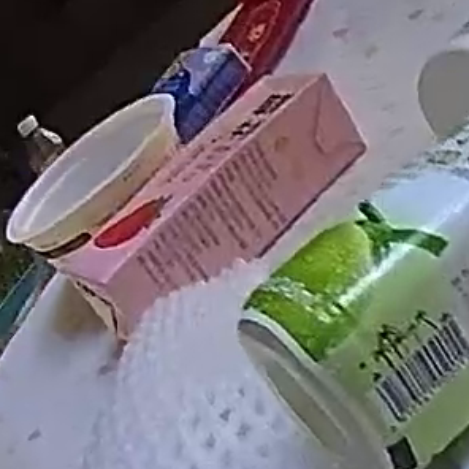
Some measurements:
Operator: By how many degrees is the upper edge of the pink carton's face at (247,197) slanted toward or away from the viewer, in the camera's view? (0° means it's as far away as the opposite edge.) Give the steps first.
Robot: Normal (right, down, forward): [0.42, 0.05, -0.90]
Result: toward the viewer by 1 degree
